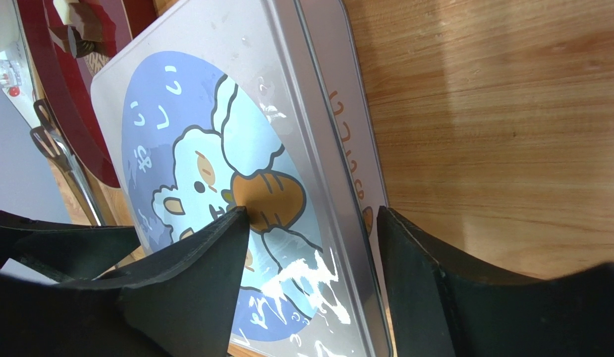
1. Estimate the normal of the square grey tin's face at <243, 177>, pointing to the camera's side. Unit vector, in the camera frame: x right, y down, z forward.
[-0.59, 0.30, -0.75]
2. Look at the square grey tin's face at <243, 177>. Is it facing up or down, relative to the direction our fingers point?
Up.
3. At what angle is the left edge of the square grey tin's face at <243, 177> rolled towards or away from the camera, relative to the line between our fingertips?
Away by 35 degrees.
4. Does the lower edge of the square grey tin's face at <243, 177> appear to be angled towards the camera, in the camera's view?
Nope.
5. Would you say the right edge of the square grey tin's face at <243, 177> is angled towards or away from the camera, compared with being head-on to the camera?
Towards.
